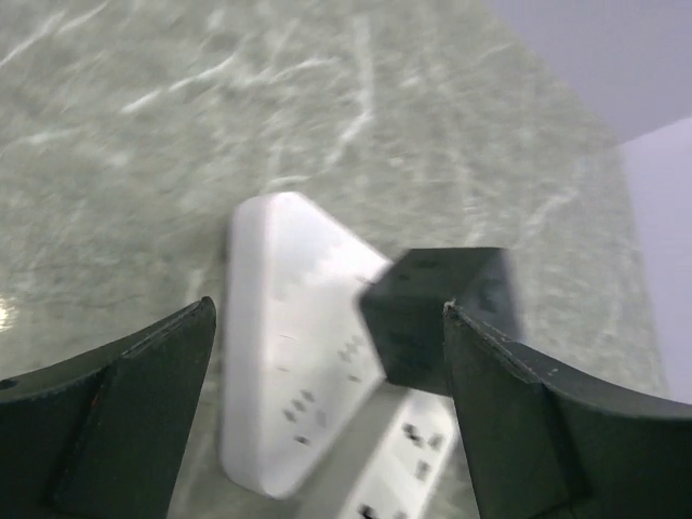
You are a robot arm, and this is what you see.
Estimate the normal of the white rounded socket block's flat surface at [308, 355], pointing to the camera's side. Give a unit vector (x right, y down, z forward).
[0.71, -0.06, -0.71]
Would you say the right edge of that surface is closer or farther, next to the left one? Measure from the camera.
farther
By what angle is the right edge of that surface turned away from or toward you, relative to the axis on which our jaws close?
45 degrees away
